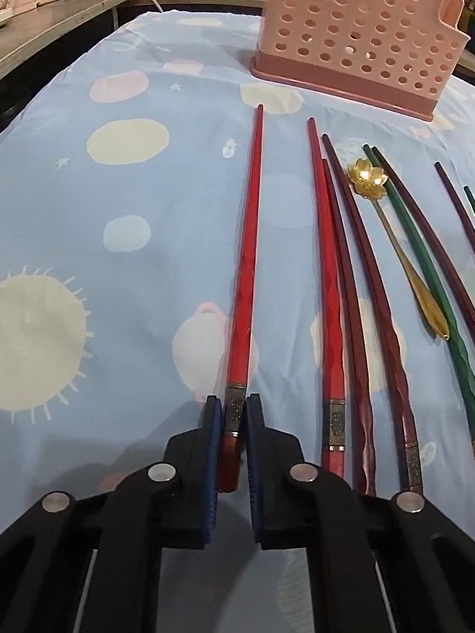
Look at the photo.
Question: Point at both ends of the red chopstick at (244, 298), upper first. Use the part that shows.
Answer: (259, 105) and (226, 492)

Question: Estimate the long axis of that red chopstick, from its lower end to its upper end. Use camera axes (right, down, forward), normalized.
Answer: [0.08, -0.88, 0.46]

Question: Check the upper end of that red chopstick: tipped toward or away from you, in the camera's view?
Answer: Away

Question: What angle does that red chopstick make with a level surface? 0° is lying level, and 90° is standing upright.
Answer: 1 degree

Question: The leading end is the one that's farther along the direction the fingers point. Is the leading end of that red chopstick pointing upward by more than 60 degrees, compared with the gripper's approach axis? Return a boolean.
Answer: False

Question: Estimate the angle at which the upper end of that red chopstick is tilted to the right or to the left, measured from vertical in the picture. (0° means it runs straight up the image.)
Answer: 5 degrees right

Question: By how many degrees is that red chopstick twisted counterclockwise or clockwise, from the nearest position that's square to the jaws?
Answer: 7 degrees CW

